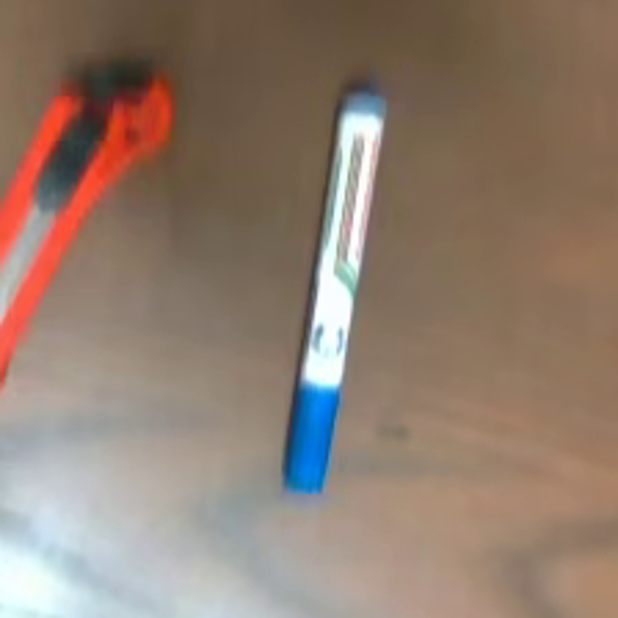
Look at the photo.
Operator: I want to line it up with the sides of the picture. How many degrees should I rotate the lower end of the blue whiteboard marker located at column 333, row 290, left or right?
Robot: turn it right by 9°
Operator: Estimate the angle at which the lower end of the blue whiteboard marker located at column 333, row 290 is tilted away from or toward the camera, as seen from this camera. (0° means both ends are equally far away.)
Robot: toward by 2°
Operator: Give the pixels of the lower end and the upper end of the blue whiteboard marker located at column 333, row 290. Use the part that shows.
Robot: column 302, row 493 and column 365, row 86
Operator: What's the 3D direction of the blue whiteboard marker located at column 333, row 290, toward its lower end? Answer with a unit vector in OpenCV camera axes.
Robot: x=-0.15, y=0.99, z=0.00
